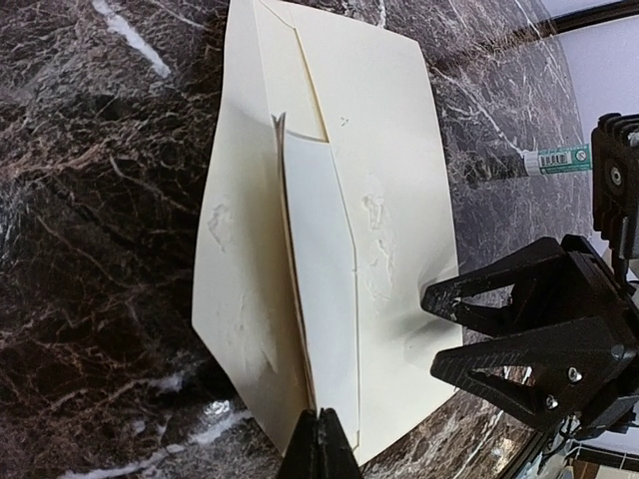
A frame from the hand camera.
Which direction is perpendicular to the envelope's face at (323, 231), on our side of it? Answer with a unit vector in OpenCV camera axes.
(0.59, -0.02, -0.80)
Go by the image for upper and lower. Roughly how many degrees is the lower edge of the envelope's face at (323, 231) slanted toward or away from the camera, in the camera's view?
3 degrees toward the camera.
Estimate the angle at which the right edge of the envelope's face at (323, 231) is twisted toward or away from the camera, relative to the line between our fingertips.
36 degrees away from the camera.
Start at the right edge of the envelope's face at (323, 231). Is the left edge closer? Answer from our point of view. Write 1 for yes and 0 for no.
1
